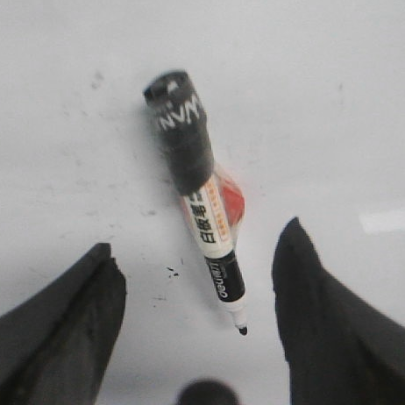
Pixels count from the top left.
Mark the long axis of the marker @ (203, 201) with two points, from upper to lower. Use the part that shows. (165, 73) and (243, 335)
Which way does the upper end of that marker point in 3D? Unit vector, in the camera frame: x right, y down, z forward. x=-0.24, y=-0.79, z=-0.56
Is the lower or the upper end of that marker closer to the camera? The upper end
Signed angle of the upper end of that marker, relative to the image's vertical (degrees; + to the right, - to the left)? -17
